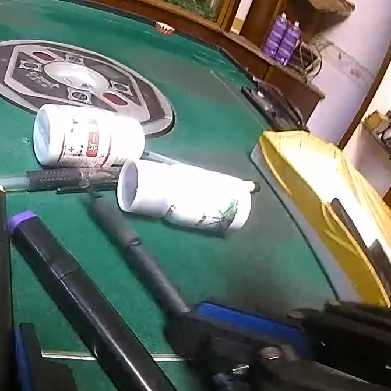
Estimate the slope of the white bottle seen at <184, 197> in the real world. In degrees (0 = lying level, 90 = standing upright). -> 1°.
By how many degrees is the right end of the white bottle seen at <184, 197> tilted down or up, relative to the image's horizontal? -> Down by 15°.
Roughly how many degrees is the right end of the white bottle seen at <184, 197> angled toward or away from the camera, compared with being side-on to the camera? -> Away by 30°.
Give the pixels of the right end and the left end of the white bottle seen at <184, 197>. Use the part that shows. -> <249, 215> and <118, 180>
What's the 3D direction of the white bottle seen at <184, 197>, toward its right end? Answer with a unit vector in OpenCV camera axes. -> (0.84, 0.21, 0.51)
